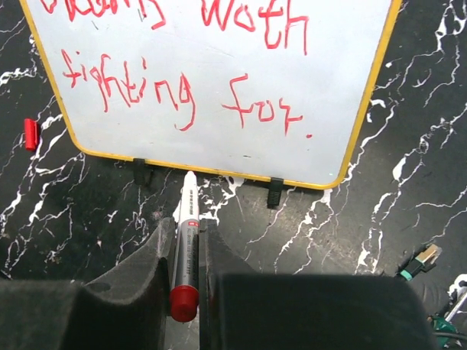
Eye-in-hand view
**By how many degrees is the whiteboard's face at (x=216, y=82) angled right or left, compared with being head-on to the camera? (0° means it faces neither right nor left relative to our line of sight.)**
15 degrees left

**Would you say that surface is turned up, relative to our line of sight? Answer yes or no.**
No

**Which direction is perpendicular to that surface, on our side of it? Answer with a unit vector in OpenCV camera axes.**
x=-0.21, y=0.64, z=-0.74

